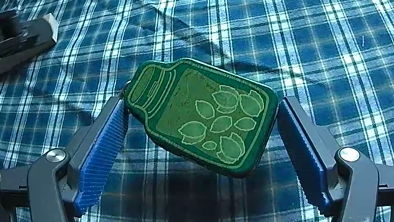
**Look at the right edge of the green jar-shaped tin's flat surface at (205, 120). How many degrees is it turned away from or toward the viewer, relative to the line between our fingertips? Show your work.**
Normal (right, down, forward): [-0.15, -0.33, -0.93]
Line between the fingertips: [1.00, 0.01, -0.02]
Result: Toward the viewer by 8 degrees.

